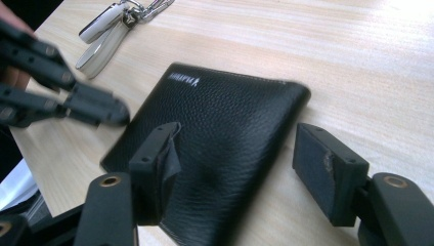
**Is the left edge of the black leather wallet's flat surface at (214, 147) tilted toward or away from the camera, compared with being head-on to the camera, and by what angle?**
26° away from the camera

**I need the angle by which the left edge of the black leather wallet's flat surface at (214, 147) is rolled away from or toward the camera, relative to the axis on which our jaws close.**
25° away from the camera

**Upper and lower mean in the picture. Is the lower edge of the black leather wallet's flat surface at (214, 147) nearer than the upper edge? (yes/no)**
yes

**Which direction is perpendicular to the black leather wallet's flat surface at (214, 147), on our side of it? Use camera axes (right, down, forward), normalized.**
x=-0.41, y=-0.44, z=-0.80

